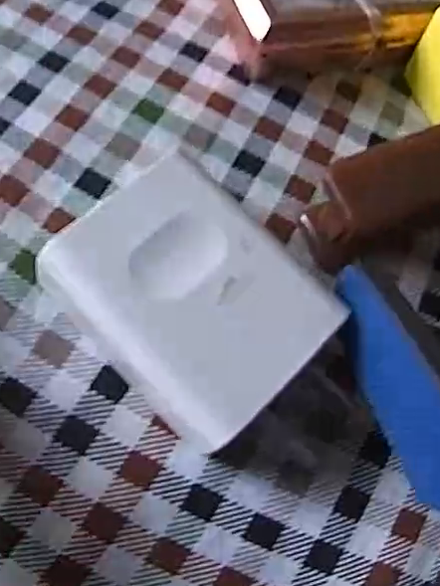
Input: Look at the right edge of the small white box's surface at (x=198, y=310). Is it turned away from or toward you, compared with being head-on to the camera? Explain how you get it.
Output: Normal (right, down, forward): (0.20, -0.26, -0.95)
Result: Away
